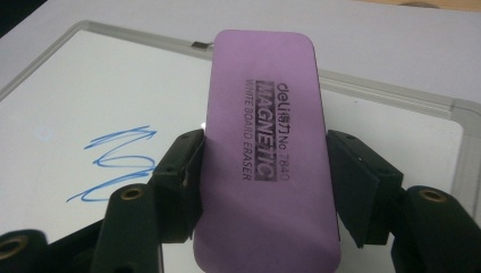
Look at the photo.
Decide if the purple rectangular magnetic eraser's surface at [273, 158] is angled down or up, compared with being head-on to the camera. up
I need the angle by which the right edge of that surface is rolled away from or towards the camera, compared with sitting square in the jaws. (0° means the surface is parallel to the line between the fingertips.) 2 degrees towards
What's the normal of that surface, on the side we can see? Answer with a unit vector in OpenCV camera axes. [-0.03, -0.38, -0.93]
